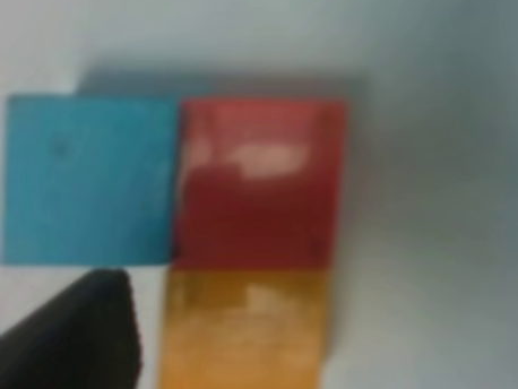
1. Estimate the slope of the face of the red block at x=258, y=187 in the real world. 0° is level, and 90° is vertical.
4°.
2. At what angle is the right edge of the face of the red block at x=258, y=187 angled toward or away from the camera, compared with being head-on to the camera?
4° toward.
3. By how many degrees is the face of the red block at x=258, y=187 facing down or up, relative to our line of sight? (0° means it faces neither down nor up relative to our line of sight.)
7° down.
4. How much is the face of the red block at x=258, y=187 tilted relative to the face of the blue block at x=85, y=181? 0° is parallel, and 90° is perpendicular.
2°.
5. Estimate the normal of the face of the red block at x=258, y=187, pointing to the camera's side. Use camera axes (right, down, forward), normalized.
(-0.06, 0.13, -0.99)
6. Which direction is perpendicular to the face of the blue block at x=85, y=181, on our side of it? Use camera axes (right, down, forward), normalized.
(-0.03, 0.11, -0.99)
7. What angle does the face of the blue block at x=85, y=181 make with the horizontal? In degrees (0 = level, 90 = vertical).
6°.
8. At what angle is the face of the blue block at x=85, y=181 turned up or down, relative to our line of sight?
5° down.
